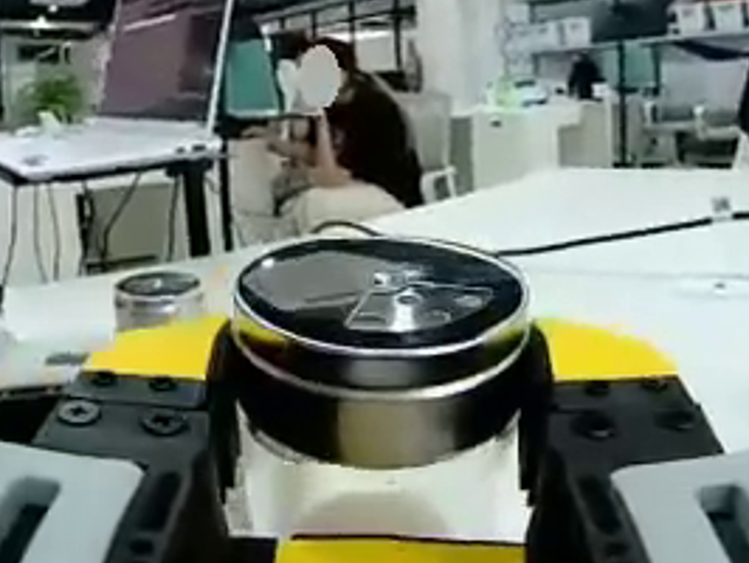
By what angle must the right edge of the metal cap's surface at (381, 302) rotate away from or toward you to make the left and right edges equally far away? Turn it toward me by 2 degrees.
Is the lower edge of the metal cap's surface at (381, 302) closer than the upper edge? Yes.
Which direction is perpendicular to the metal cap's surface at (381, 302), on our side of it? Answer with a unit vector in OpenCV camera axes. [0.02, -0.89, -0.46]
